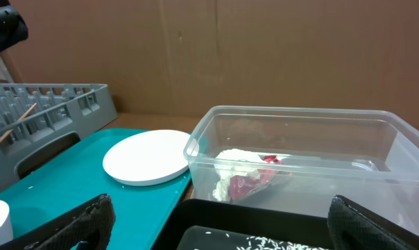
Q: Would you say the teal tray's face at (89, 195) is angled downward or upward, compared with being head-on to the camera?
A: Upward.
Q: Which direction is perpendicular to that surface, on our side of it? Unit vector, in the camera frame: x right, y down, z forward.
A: x=-0.07, y=-0.90, z=-0.43
